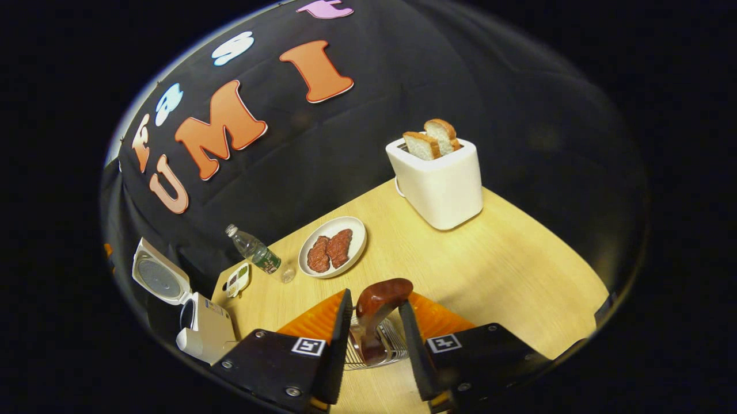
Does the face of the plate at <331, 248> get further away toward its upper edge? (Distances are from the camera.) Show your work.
Normal (right, down, forward): [-0.42, -0.73, -0.54]
Result: Yes
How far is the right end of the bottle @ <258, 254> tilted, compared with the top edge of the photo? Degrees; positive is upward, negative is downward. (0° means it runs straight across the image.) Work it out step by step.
Ends: right <292, 280>; left <228, 226>
Result: -40
